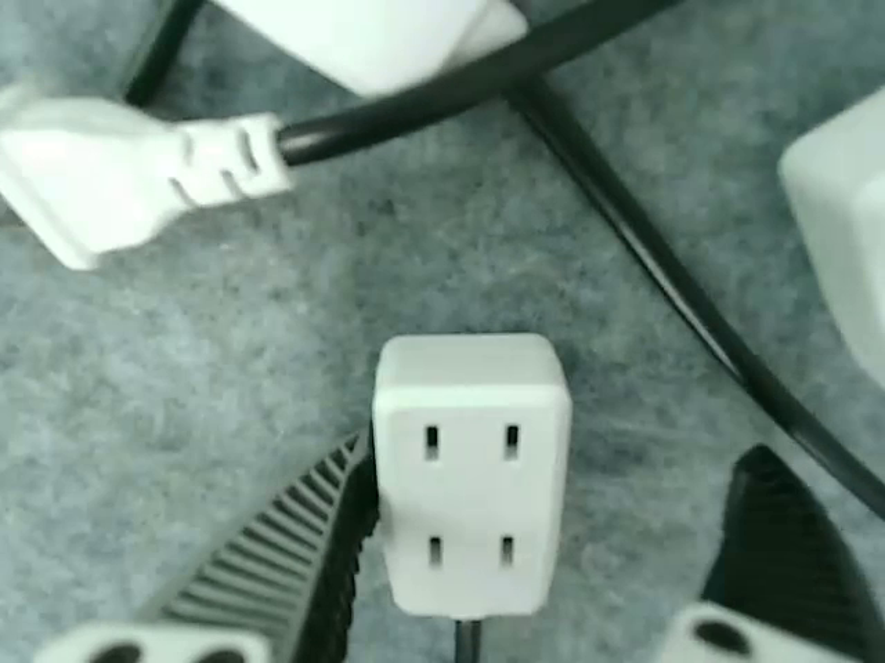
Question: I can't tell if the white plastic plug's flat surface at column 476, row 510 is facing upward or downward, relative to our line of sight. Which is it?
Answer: down

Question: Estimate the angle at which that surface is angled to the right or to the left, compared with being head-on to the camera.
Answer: right by 4°

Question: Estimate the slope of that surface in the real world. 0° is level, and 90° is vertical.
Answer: 3°

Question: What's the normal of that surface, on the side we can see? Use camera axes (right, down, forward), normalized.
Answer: x=0.00, y=0.44, z=-0.90

